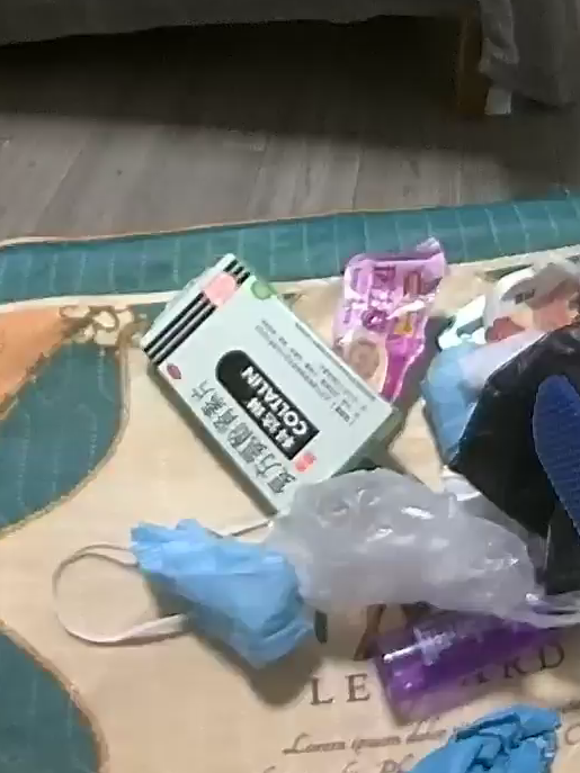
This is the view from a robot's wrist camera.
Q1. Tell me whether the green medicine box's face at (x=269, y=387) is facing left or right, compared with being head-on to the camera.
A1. left

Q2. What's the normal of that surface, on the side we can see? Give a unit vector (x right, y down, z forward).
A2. x=-0.36, y=-0.24, z=-0.90

